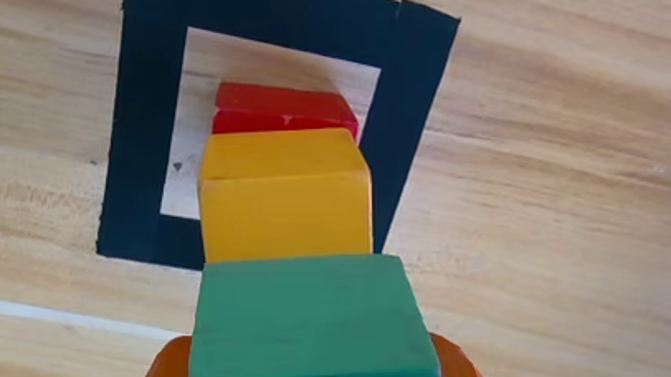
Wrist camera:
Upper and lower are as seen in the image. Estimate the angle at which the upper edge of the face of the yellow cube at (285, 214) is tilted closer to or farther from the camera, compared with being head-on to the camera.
19 degrees closer
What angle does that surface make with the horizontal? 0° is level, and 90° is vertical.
2 degrees
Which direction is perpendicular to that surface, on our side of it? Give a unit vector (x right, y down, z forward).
x=0.12, y=0.29, z=-0.95
